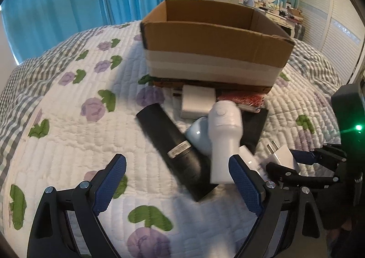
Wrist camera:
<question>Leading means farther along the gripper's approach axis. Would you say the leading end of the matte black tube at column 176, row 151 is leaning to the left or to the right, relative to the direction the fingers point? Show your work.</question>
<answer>Ends: upper column 144, row 108; lower column 209, row 192
Axis, lower to upper (right, down, forward): x=-0.60, y=-0.73, z=0.33
Fingers: x=-0.05, y=-0.34, z=0.94
Result: To the left</answer>
